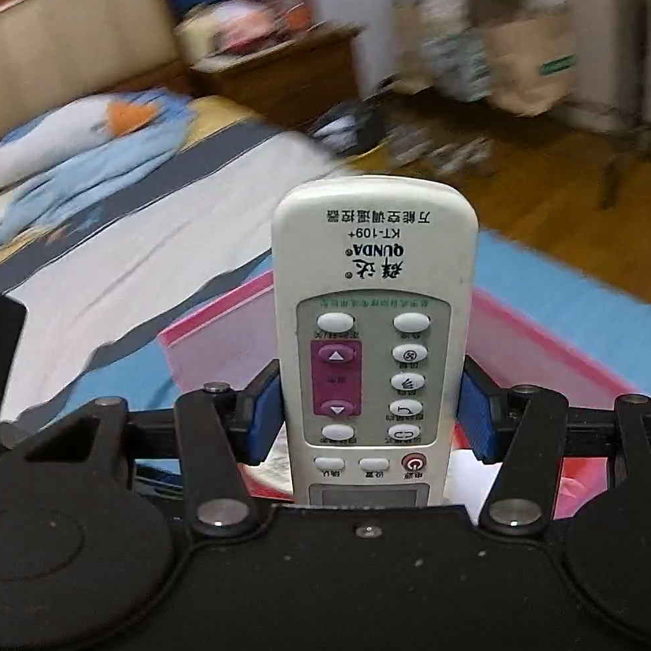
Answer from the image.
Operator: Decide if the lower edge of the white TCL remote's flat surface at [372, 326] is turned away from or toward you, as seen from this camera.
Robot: Away.
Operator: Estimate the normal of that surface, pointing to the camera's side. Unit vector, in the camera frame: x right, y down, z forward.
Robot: [-0.06, 0.40, -0.91]
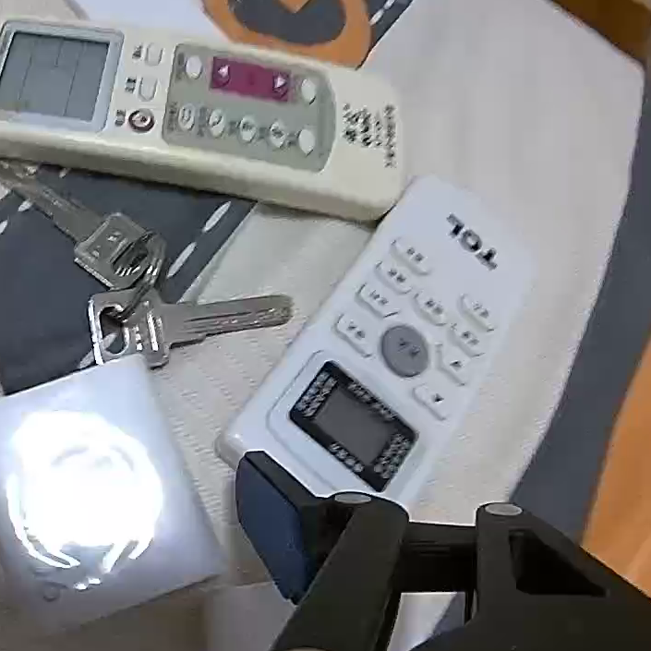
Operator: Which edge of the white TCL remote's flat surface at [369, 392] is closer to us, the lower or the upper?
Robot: Lower.
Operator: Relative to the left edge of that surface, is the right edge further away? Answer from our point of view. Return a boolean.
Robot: True
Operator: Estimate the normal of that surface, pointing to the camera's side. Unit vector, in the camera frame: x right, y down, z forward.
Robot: [0.34, -0.40, -0.85]
